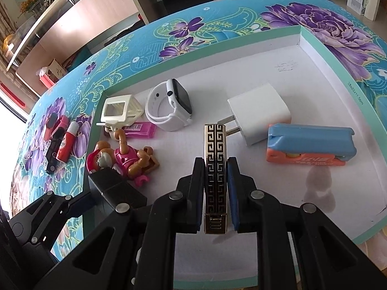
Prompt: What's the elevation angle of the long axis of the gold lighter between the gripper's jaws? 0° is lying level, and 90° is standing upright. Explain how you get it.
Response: Ends: upper column 215, row 123; lower column 215, row 234
Axis, lower to upper (right, down, forward): [0.03, -0.99, 0.15]
Up: [-0.34, -0.36, -0.87]
Result: 13°.

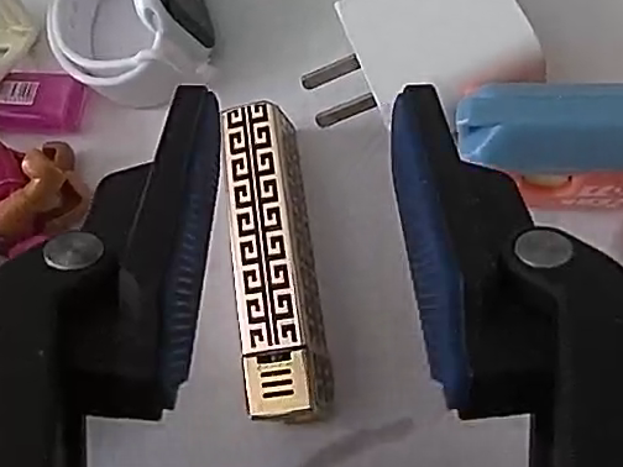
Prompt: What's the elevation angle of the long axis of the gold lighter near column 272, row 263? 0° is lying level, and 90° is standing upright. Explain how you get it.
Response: Ends: lower column 293, row 422; upper column 253, row 102
Axis, upper to lower (right, down, forward): [0.14, 0.95, -0.27]
Up: [-0.23, -0.23, -0.94]
Result: 0°.

